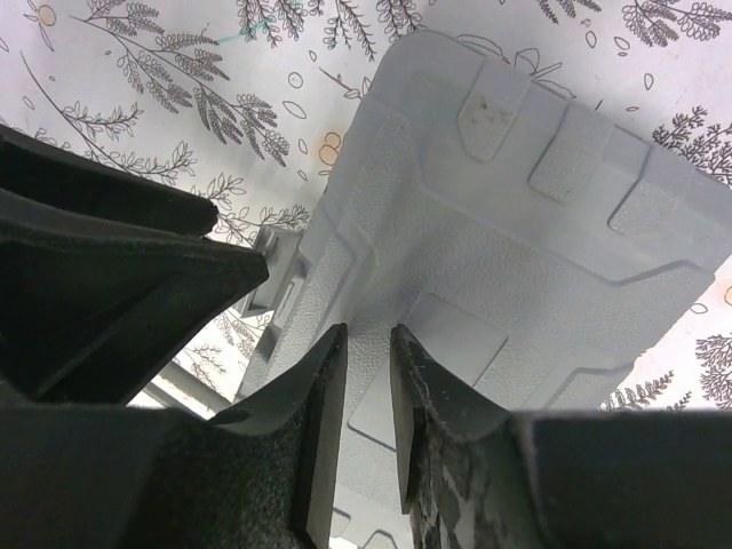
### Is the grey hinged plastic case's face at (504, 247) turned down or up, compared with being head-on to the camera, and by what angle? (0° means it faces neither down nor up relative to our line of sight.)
19° down

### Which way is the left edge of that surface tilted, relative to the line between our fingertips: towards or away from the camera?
away

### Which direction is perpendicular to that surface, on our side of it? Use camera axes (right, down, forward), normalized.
[-0.18, 0.37, -0.91]

